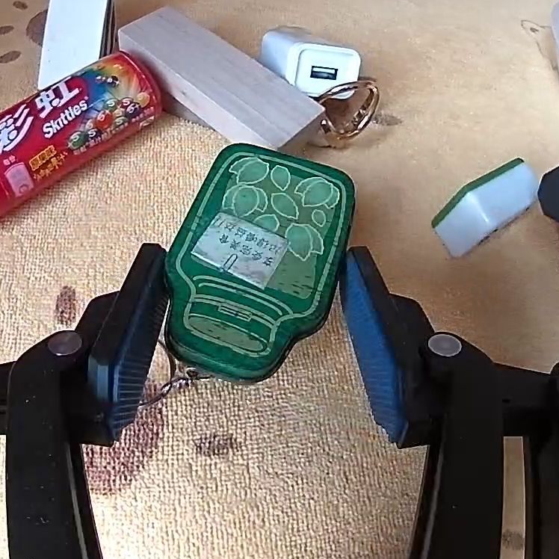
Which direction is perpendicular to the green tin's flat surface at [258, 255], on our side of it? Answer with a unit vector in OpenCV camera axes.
(0.13, -0.42, -0.90)
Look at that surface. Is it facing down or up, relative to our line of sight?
Up
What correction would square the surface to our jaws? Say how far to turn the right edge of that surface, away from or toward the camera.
Turn it toward the camera by 4 degrees
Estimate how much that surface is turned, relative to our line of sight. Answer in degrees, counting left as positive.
-6
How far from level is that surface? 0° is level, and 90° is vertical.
2 degrees
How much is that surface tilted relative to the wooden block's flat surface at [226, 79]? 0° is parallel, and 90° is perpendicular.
3 degrees
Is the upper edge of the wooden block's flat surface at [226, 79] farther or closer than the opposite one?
Farther
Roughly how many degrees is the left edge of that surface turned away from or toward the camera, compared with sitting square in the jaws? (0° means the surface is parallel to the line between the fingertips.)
Toward by 6 degrees
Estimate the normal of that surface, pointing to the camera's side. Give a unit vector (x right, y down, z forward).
(0.17, -0.38, -0.91)
